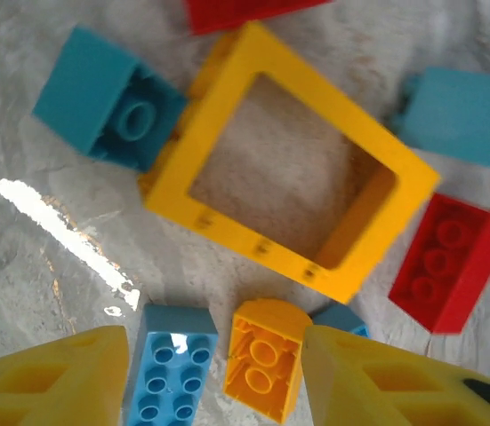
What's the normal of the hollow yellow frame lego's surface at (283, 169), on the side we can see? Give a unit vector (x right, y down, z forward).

x=0.33, y=0.35, z=-0.88

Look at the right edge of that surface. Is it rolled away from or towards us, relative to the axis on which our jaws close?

away from us

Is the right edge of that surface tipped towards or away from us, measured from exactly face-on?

away from us

